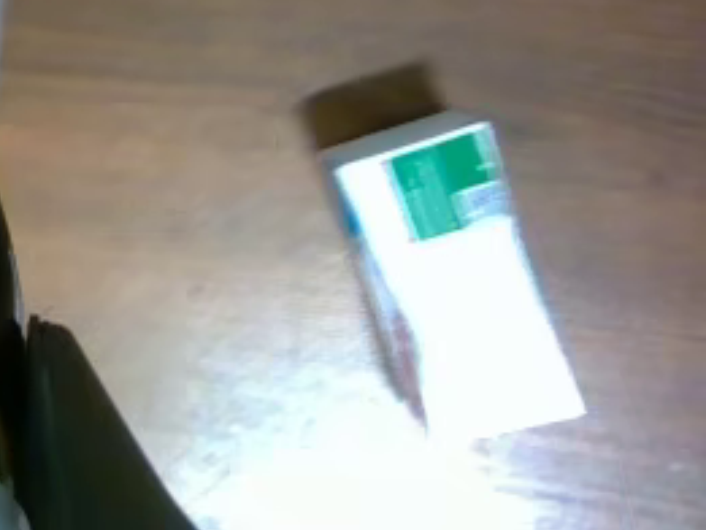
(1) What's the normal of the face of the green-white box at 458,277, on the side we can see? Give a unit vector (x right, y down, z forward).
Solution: [0.32, 0.34, -0.88]
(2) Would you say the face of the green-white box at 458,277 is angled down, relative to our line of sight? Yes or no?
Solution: Yes
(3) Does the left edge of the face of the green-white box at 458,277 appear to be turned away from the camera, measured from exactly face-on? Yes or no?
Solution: No
